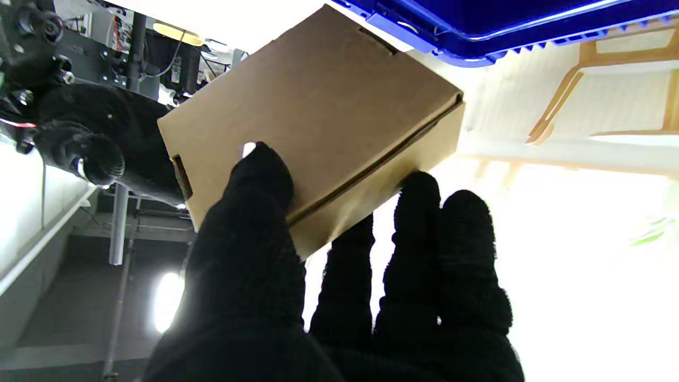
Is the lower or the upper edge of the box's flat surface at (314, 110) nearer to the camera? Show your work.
Normal (right, down, forward): [-0.27, -0.47, -0.84]
Result: The lower edge.

